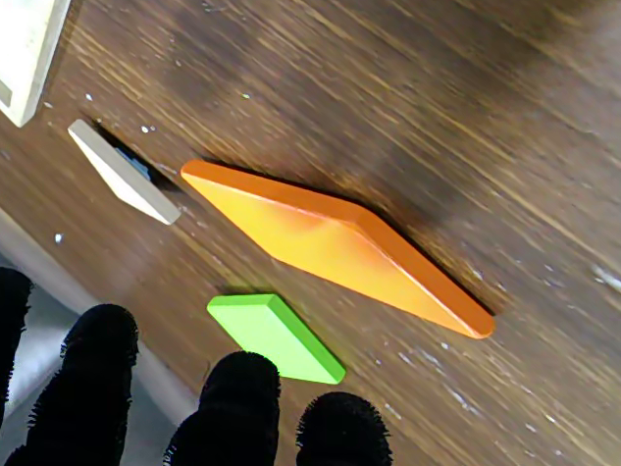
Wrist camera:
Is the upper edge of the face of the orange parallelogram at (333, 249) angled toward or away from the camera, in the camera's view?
toward

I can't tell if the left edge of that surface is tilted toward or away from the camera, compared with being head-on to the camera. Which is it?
away

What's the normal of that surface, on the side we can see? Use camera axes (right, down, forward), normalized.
x=-0.50, y=0.69, z=-0.52

